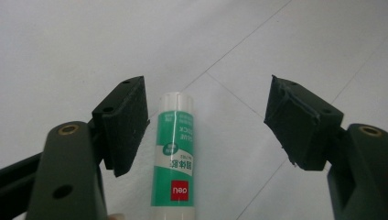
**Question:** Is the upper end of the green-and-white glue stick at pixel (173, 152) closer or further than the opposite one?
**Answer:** further

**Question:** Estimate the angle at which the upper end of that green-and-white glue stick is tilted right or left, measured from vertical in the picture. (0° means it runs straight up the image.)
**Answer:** right by 1°

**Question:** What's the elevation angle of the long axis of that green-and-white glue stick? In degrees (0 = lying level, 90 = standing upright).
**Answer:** 0°

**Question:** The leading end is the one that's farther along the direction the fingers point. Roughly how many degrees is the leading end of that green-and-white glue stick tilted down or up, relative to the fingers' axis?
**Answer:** up by 46°

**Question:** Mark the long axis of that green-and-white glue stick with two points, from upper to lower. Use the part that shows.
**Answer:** (174, 92) and (172, 219)

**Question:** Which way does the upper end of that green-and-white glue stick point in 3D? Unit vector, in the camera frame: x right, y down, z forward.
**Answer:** x=-0.03, y=-0.90, z=0.44

